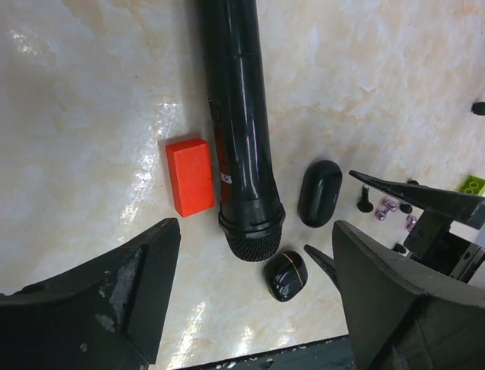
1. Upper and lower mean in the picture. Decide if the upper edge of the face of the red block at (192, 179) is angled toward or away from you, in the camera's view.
toward
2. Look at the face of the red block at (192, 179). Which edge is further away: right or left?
right
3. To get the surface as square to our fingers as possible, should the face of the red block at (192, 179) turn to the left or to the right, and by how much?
turn it left by 37 deg
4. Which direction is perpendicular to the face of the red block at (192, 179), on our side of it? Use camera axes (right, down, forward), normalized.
[0.54, 0.37, -0.76]
